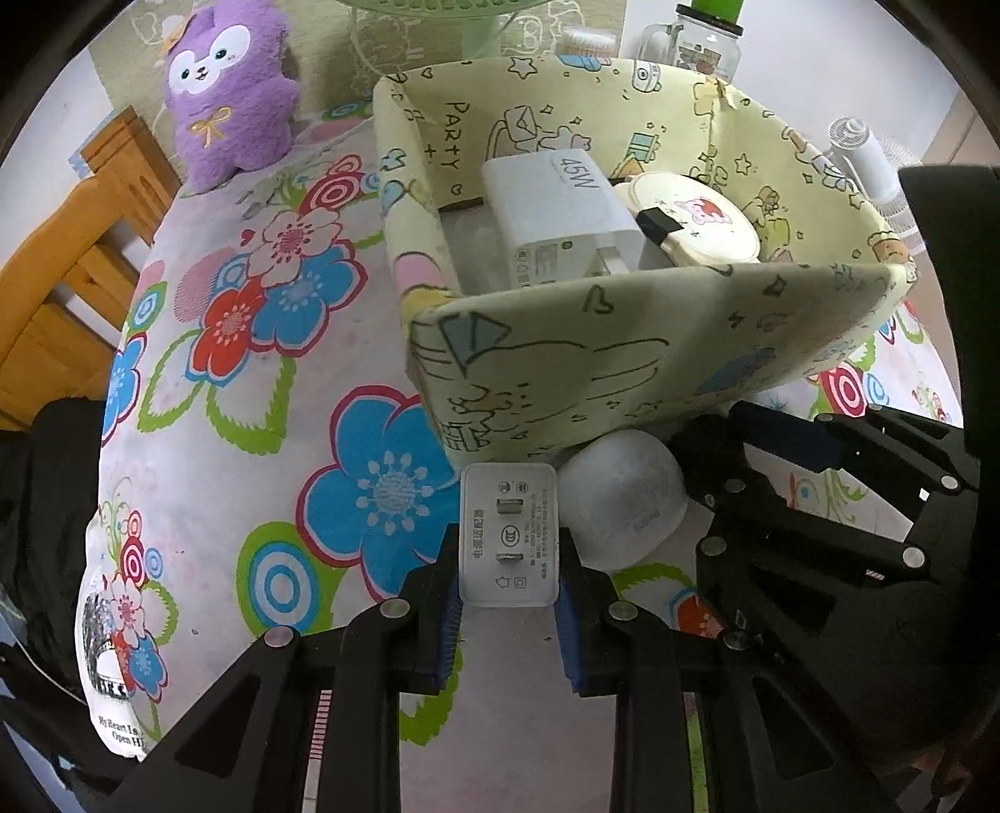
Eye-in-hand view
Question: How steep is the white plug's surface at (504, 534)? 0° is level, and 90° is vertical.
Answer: 1 degree

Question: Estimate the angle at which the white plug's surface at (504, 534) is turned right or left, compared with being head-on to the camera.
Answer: left by 1 degree

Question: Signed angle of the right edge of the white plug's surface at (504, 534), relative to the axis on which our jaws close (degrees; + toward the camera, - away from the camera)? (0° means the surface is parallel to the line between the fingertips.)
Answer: 1

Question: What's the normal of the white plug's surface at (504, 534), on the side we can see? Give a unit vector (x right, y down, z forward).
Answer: (-0.02, -0.40, -0.92)

